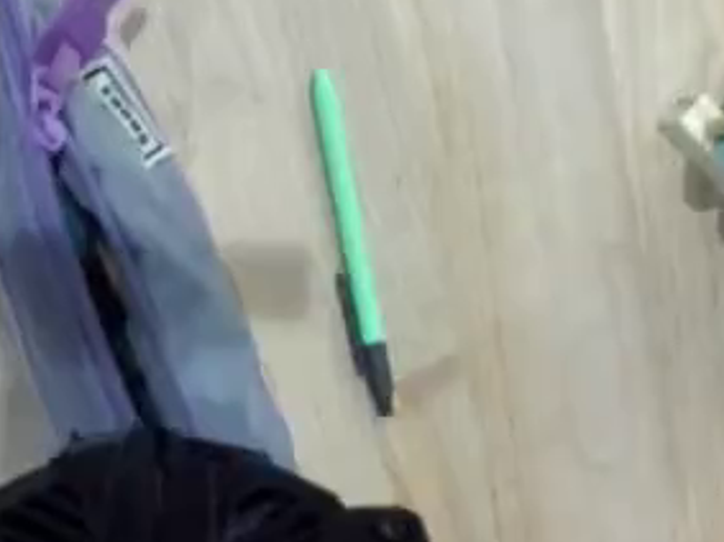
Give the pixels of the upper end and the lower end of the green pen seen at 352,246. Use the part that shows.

322,69 and 381,416

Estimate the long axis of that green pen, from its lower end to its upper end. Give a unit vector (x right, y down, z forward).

(-0.18, -0.98, -0.10)

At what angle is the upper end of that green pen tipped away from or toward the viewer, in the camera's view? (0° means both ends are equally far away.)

toward by 5°

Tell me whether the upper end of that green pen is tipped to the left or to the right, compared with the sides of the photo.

left

